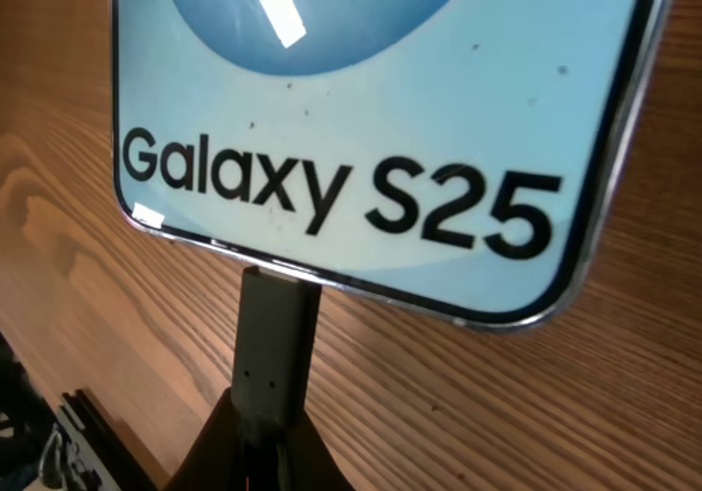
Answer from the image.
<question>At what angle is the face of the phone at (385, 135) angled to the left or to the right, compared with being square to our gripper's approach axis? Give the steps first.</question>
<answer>Normal (right, down, forward): (-0.37, 0.17, -0.91)
Fingers: (-0.17, -0.42, 0.89)
Result: 33 deg to the left</answer>
